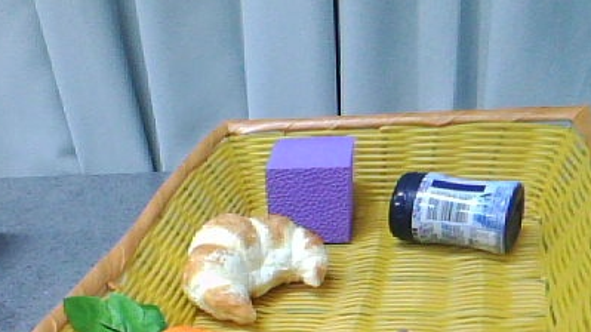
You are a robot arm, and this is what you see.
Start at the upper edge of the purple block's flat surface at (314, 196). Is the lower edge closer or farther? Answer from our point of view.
farther
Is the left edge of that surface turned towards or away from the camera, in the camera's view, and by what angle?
away by 2 degrees
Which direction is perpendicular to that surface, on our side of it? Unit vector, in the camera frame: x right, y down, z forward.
(-0.05, 0.38, -0.92)
